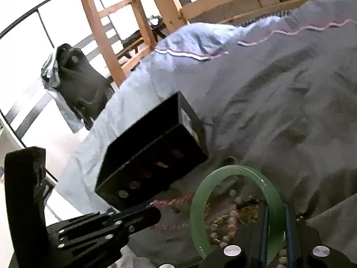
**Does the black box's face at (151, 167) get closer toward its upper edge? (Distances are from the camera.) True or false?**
true

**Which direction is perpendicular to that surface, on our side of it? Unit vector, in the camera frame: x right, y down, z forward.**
(0.03, 0.49, -0.87)

